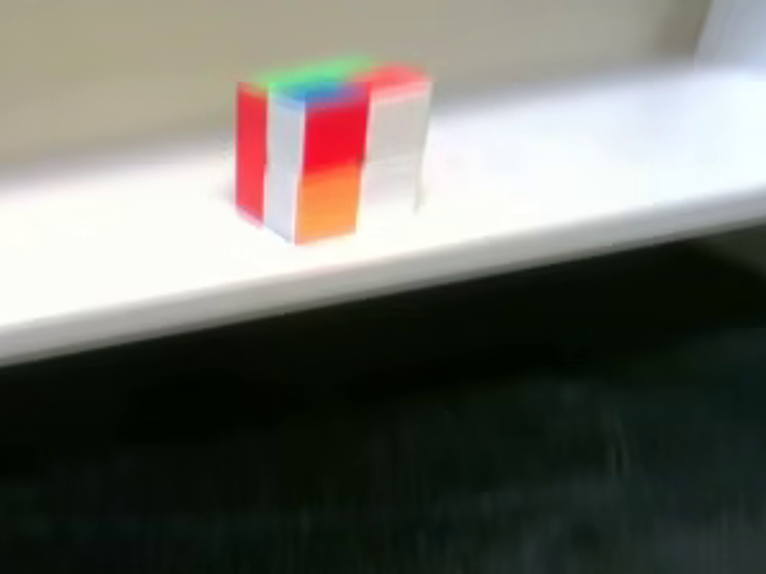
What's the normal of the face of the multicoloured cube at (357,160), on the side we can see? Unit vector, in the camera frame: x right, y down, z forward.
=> (0.51, 0.40, -0.76)
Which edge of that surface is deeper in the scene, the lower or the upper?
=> lower
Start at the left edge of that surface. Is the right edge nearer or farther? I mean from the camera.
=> farther
